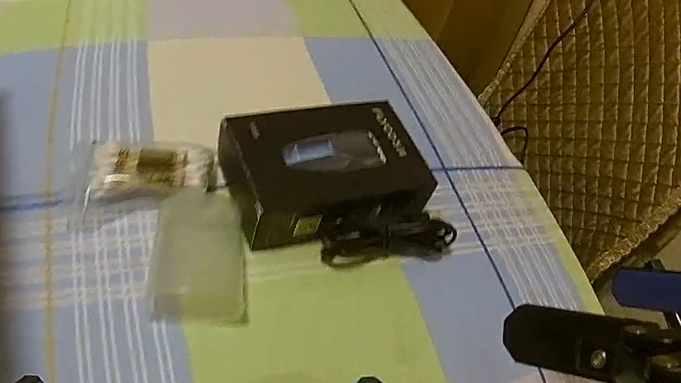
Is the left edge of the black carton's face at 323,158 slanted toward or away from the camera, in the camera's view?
toward
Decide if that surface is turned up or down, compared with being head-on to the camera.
up
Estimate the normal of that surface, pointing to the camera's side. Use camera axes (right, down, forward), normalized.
x=0.29, y=-0.59, z=-0.75
